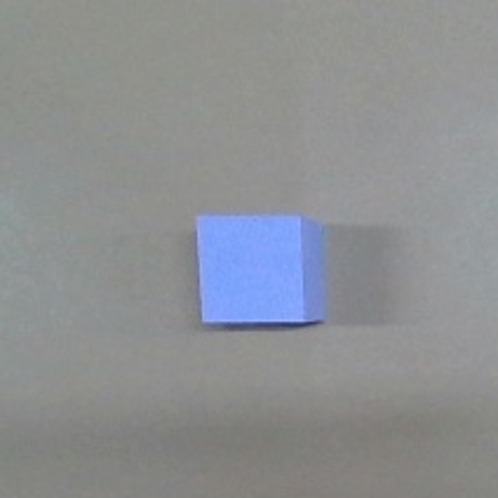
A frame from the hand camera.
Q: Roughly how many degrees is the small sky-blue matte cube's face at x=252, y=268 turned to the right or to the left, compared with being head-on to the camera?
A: 17 deg left
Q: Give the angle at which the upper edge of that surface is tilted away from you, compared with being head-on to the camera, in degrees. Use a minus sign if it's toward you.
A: -1
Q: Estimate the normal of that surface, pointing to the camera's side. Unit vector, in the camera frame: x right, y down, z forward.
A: x=-0.30, y=0.00, z=-0.96
